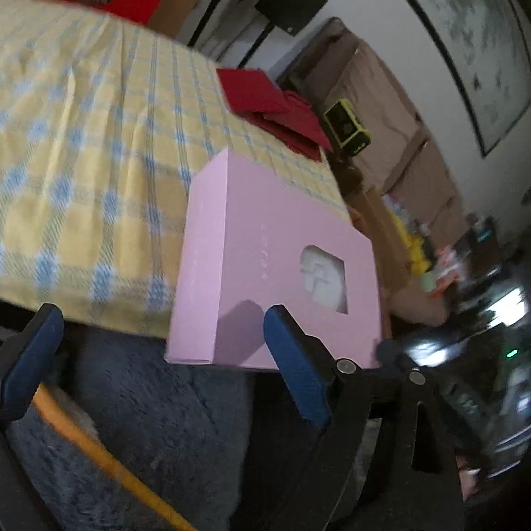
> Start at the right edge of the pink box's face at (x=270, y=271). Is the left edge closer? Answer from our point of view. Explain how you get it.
Normal (right, down, forward): x=0.70, y=-0.27, z=-0.66
Result: Yes
